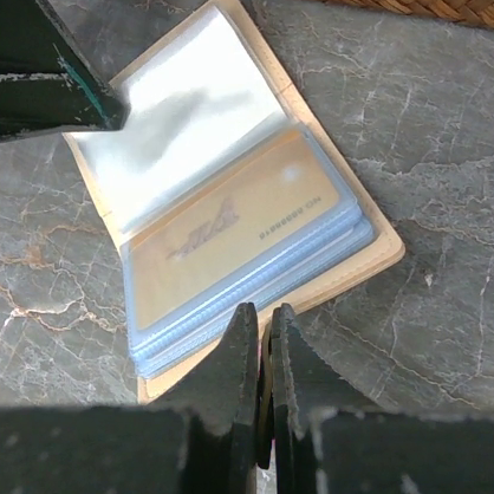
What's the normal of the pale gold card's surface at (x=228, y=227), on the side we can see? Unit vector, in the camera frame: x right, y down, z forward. (-0.53, -0.52, -0.67)
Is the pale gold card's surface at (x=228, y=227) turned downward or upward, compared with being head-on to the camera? Up
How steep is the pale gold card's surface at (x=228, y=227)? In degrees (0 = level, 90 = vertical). 27 deg
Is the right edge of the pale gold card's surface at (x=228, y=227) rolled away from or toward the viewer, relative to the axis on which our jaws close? Toward
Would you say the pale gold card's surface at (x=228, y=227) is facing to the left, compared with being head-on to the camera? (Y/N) Y
